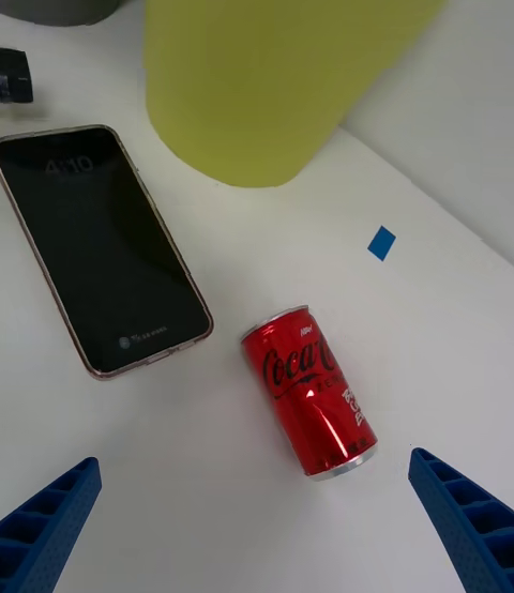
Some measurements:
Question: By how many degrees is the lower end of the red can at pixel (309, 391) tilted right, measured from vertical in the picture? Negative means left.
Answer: 24

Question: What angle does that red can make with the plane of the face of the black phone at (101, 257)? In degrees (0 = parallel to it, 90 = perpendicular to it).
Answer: 1 degree

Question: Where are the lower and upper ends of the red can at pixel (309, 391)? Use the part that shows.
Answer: (345, 471) and (274, 316)

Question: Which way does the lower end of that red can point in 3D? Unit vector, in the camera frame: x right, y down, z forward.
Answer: x=0.40, y=0.88, z=-0.24

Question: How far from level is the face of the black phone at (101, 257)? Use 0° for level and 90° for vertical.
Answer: 1 degree

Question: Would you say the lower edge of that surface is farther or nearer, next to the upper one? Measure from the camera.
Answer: Nearer

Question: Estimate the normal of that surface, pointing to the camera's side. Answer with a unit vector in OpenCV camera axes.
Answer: x=0.36, y=-0.42, z=-0.83

